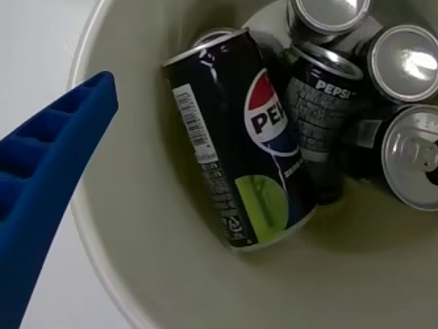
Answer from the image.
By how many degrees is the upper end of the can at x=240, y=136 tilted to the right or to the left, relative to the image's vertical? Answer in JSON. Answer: {"direction": "left", "degrees": 20}
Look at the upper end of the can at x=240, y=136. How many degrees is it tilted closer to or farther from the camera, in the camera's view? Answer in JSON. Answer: {"direction": "closer", "degrees": 7}
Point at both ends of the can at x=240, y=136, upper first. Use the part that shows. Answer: x=205, y=42 and x=279, y=239
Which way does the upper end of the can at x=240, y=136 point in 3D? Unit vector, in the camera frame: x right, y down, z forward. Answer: (-0.38, -0.91, -0.15)
